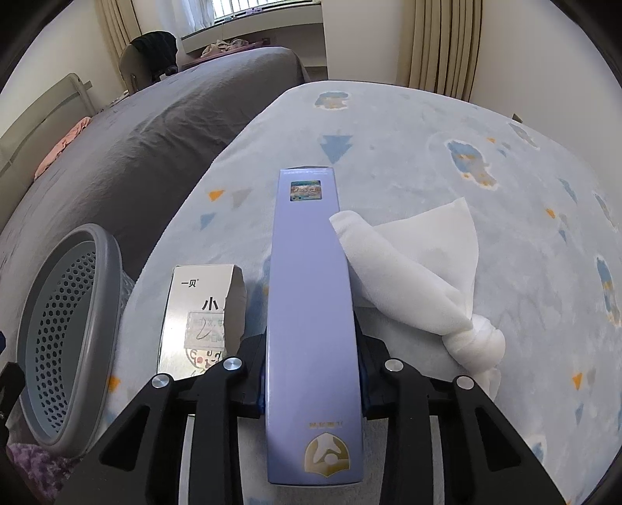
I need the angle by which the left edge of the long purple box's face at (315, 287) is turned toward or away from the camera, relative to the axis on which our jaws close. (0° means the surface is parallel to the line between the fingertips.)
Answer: 1 degree away
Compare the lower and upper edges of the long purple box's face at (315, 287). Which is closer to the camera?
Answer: Lower
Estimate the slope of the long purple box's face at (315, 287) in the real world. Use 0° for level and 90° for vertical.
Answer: 4 degrees
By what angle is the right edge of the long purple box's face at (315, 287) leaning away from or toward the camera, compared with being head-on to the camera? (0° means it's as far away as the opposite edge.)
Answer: 0 degrees
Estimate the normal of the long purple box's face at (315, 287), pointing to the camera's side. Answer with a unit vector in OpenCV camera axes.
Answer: [-0.01, -0.56, -0.83]
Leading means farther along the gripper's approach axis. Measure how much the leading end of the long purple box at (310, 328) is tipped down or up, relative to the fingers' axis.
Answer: 43 degrees up
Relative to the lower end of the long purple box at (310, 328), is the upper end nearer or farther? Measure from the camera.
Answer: Farther
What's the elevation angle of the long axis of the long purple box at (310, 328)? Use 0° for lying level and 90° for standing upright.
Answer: 1 degree
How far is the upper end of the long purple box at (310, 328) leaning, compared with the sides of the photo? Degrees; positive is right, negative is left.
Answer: -2
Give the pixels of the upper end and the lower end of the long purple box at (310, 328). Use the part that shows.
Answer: (304, 166) and (316, 486)
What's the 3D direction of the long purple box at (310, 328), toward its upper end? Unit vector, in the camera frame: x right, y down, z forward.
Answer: [-0.04, -0.82, 0.58]
